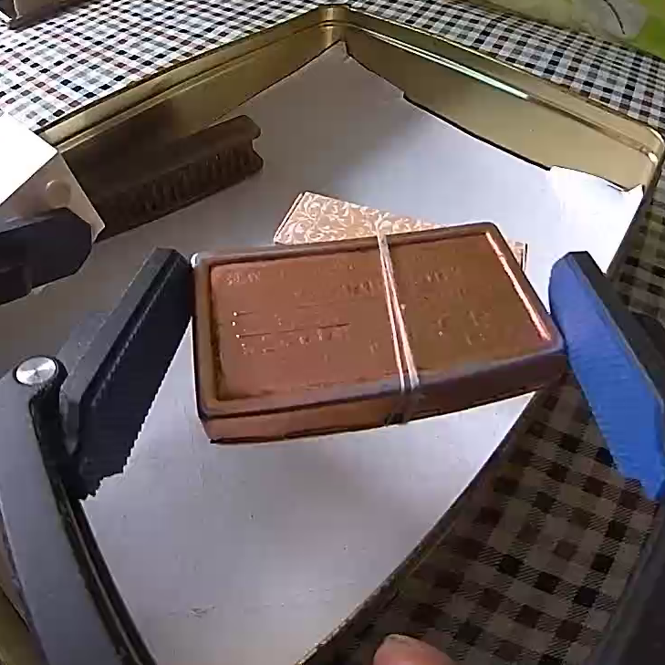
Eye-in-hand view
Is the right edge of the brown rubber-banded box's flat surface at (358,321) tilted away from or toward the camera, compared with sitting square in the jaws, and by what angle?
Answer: 4 deg away.
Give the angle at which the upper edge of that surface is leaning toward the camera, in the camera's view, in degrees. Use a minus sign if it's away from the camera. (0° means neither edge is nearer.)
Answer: -36
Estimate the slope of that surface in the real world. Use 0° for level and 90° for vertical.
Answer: 1 deg.
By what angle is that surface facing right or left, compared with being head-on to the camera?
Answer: 5 deg right.
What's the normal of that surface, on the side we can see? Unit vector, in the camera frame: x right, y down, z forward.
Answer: (0.03, -0.57, -0.82)
